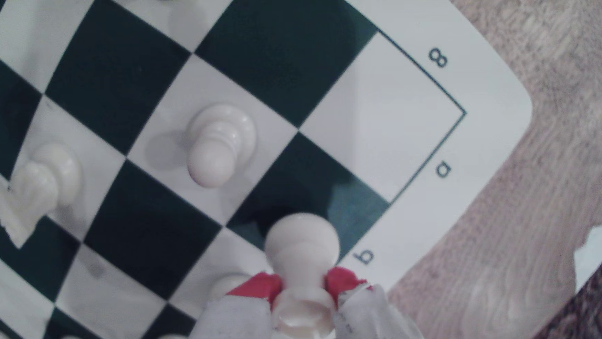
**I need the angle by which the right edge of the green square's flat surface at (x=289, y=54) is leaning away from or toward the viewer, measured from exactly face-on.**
away from the viewer by 2 degrees

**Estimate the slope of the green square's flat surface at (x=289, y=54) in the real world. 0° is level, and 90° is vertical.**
0 degrees

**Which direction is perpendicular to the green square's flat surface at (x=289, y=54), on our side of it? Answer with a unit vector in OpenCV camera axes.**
(0.05, 0.31, -0.95)

